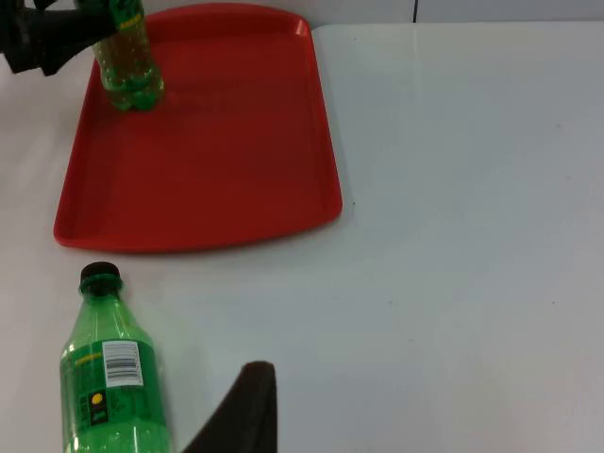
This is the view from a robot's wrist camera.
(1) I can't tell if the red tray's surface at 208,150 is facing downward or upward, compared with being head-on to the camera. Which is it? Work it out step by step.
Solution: Normal (right, down, forward): (-0.05, -0.66, -0.75)
Result: Upward.
